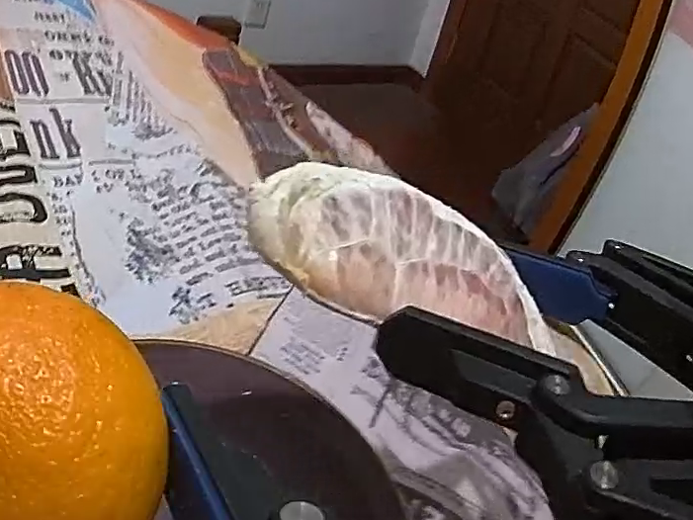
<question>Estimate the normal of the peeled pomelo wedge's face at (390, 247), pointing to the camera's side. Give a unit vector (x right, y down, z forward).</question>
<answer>[0.48, -0.36, -0.80]</answer>
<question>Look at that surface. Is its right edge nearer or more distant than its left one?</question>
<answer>More distant.</answer>
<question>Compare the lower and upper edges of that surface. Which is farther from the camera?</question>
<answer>The upper edge.</answer>
